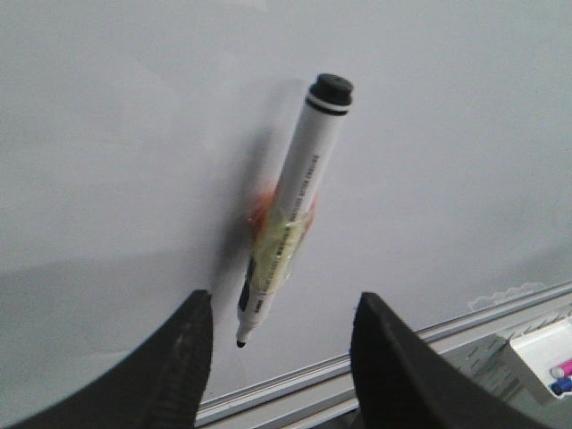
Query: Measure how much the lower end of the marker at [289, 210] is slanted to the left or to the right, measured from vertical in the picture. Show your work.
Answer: Ends: lower [241, 347]; upper [335, 75]
Result: Left by 19 degrees
